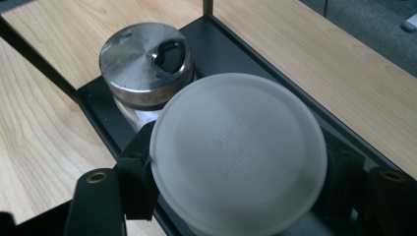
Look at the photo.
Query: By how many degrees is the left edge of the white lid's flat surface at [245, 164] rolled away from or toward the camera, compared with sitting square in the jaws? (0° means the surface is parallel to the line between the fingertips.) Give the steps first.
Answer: Normal (right, down, forward): (-0.03, -0.50, -0.87)
Line between the fingertips: (1.00, 0.01, 0.01)
Result: Away from the camera by 2°.
